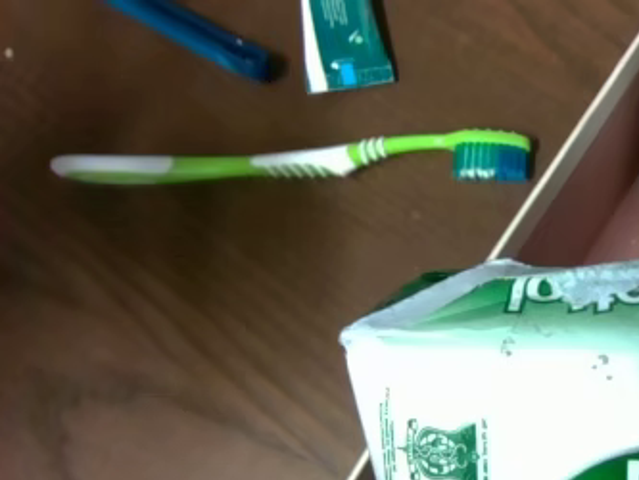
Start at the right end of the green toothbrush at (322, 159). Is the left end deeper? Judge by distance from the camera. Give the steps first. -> Ends: left (55, 178); right (530, 143)
Axis, right to left (right, down, forward): (-0.91, 0.10, 0.40)
Result: Yes
